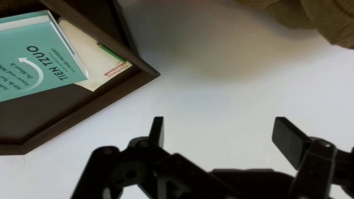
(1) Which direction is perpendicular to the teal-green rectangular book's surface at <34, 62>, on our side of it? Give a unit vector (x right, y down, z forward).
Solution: [0.36, 0.86, -0.36]
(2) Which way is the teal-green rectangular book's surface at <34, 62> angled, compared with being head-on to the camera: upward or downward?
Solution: Down.
